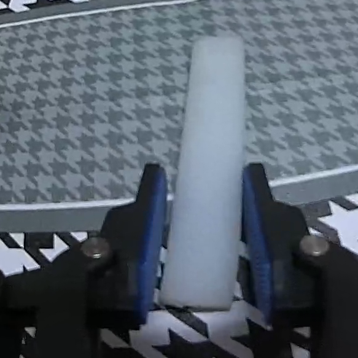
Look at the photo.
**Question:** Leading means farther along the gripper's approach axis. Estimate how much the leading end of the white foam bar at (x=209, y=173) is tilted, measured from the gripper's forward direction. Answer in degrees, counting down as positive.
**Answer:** -36

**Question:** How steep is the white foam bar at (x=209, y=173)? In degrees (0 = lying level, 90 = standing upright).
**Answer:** 0 degrees

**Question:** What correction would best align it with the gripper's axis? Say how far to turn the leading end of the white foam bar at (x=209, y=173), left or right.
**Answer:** turn it 7 degrees left

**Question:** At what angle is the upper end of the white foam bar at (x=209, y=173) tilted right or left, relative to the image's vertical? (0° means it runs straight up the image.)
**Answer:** 6 degrees right

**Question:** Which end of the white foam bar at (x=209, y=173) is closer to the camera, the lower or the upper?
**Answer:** the lower end

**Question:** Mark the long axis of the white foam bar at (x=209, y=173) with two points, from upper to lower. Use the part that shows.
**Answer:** (x=223, y=35) and (x=195, y=310)

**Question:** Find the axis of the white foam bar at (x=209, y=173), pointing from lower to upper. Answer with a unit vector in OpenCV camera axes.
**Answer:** [0.13, -0.91, 0.39]

